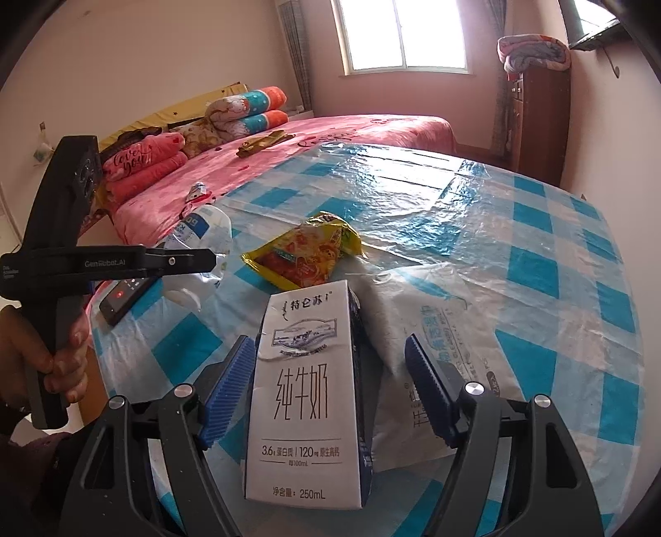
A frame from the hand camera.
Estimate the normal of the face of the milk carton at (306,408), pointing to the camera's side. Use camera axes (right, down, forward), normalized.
(-0.28, -0.71, -0.65)

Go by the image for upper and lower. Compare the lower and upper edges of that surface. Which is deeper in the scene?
Upper.

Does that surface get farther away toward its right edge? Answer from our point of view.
No.

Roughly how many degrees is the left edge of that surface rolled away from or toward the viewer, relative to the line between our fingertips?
16 degrees away.

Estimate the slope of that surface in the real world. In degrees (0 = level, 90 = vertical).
8 degrees.

